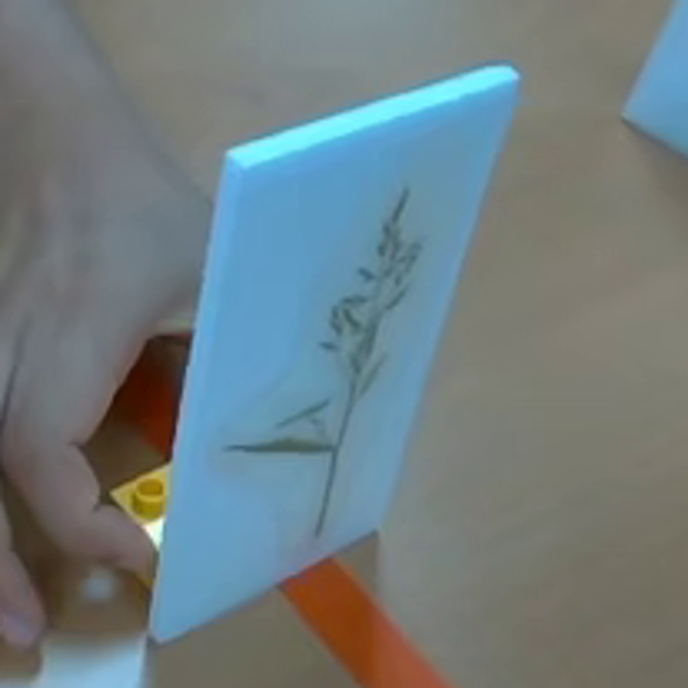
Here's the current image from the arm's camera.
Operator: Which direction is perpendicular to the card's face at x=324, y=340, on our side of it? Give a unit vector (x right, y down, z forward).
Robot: (0.63, 0.58, -0.53)
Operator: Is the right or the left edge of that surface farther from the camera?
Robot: The right edge
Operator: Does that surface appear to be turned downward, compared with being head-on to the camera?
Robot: Yes
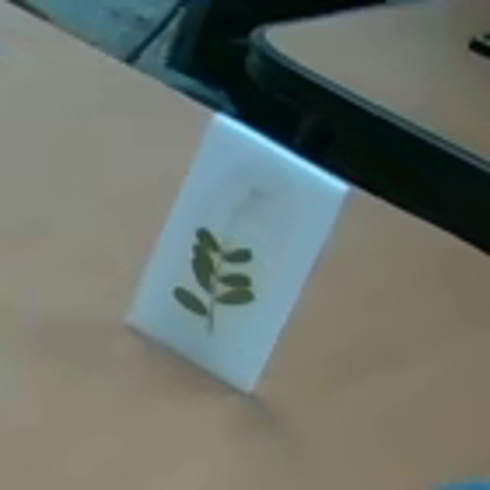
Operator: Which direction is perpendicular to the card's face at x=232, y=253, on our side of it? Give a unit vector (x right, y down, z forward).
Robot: (-0.41, 0.24, -0.88)
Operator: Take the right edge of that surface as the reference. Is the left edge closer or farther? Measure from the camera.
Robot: Farther
